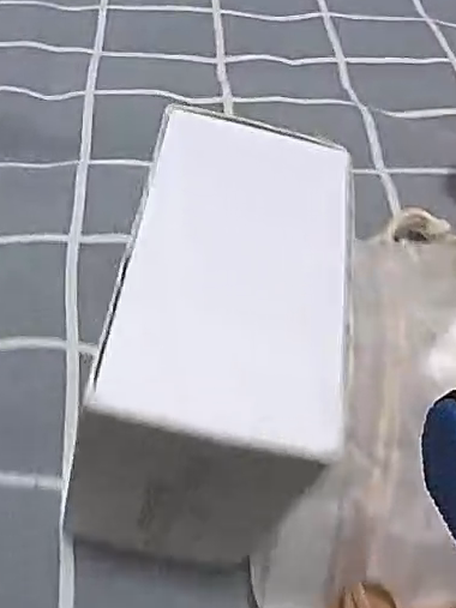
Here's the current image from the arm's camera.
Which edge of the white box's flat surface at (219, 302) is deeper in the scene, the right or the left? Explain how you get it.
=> Normal (right, down, forward): (0.23, -0.54, -0.81)
Result: the right edge
